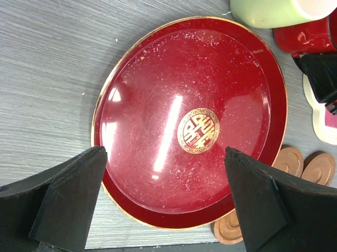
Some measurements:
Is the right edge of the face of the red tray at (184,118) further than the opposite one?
Yep

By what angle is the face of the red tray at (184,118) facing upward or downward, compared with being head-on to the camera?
14 deg downward

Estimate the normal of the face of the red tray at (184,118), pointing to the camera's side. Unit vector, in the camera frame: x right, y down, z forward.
[0.36, 0.25, -0.90]

